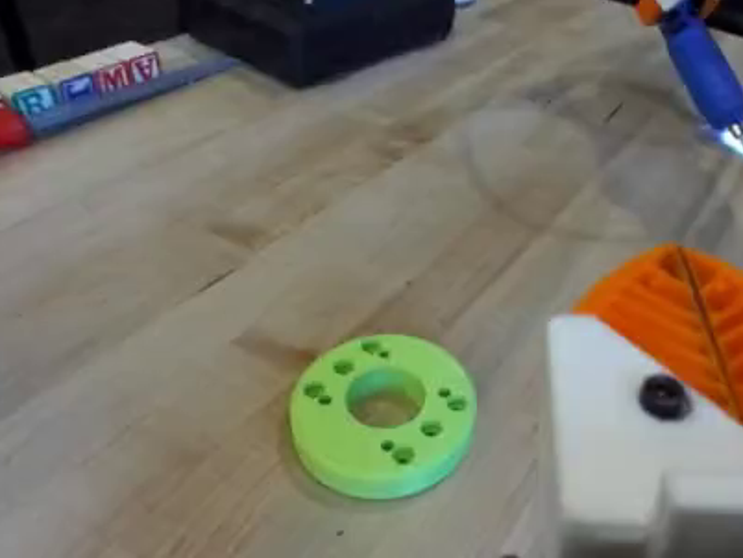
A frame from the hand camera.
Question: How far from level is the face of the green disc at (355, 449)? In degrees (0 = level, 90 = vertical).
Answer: 0 deg

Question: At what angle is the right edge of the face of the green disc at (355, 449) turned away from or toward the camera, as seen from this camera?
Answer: 3 deg toward the camera

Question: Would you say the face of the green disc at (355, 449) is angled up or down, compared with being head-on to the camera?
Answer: up

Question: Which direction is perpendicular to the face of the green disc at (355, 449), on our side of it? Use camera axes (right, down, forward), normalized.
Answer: x=-0.01, y=-0.76, z=-0.65

